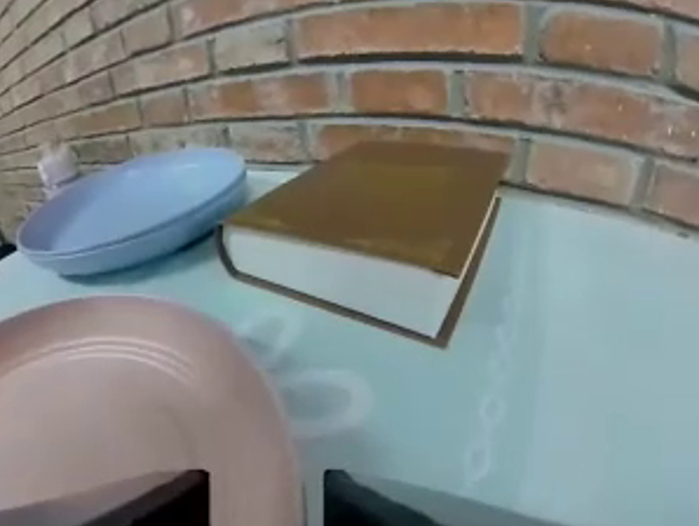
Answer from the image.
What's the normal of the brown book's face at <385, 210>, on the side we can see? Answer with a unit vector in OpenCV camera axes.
[0.01, -0.84, -0.55]
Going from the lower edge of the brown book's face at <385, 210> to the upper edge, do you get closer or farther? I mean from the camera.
farther
